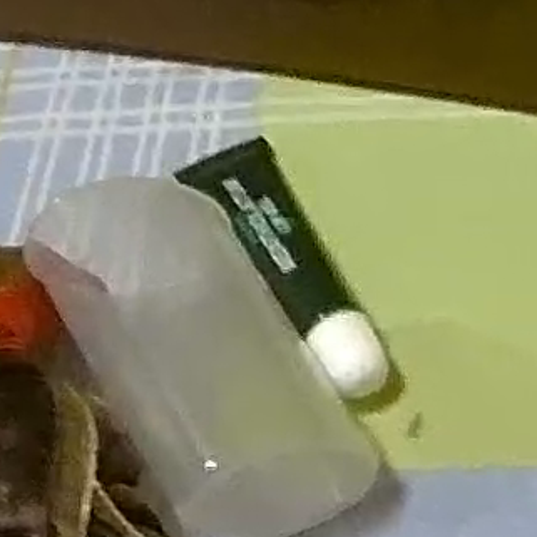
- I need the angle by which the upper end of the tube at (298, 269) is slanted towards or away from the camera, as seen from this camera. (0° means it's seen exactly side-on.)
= 43 degrees away.
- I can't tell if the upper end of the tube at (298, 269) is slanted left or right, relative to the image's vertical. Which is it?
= Left.
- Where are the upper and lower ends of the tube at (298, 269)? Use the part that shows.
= (222, 142) and (374, 396)
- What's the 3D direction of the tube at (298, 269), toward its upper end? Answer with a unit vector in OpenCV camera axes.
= (-0.37, -0.64, 0.68)
